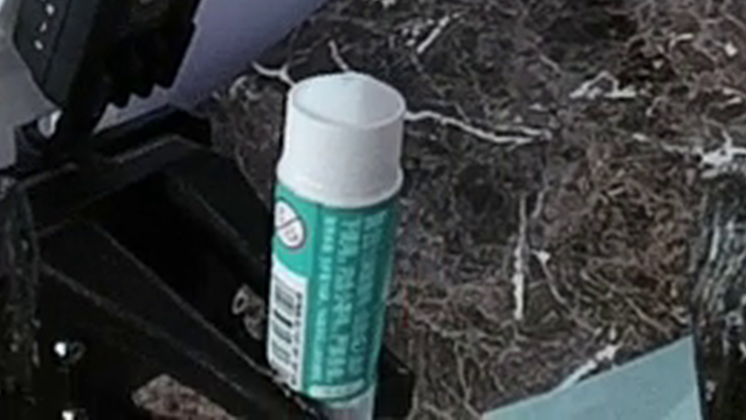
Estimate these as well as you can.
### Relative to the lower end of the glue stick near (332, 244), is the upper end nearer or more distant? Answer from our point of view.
Nearer.

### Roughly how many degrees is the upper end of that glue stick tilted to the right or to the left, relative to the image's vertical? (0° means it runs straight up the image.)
Right by 6 degrees.

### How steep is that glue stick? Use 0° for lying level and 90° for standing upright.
55 degrees.

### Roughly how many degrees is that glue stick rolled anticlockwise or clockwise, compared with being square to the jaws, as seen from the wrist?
Clockwise by 6 degrees.

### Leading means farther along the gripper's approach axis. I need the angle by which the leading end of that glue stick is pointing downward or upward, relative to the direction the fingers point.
Up by 68 degrees.

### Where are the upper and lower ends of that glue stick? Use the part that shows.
(349, 72) and (315, 415)

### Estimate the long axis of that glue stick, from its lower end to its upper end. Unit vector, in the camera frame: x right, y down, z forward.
[0.09, -0.86, -0.51]

